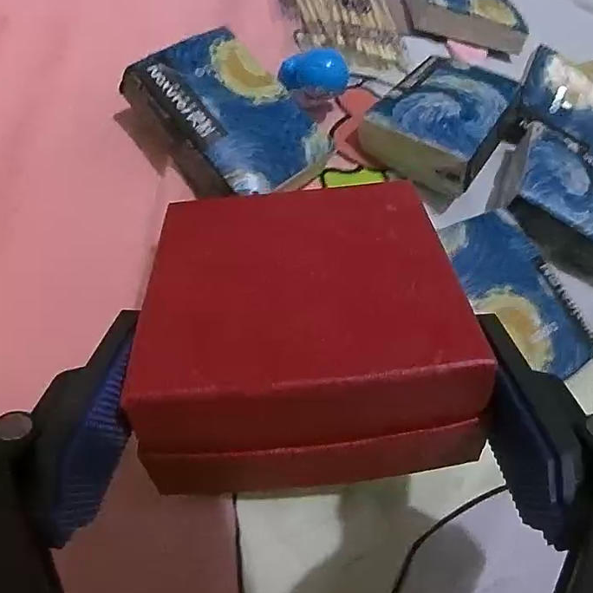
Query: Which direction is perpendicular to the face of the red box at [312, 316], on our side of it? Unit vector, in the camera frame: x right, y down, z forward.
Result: (0.01, -0.72, -0.70)
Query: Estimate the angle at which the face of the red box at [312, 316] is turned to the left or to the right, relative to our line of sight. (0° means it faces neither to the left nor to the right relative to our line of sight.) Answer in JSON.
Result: {"direction": "right", "degrees": 3}
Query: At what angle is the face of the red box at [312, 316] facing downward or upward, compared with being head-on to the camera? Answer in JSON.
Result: {"direction": "up", "degrees": 44}
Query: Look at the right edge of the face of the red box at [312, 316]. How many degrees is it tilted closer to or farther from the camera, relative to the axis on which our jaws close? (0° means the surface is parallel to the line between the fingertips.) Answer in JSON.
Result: {"direction": "farther", "degrees": 1}
